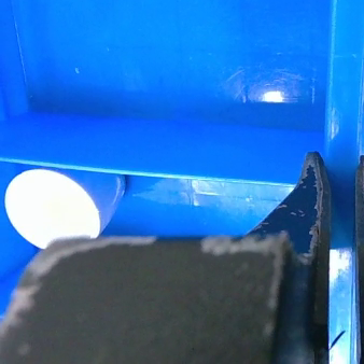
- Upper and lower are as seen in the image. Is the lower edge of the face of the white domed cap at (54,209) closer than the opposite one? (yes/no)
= no
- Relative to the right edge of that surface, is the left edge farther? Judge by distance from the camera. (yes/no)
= yes
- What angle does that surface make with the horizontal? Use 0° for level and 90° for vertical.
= 6°
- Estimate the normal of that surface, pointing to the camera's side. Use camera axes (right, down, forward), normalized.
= (-0.37, 0.45, -0.81)
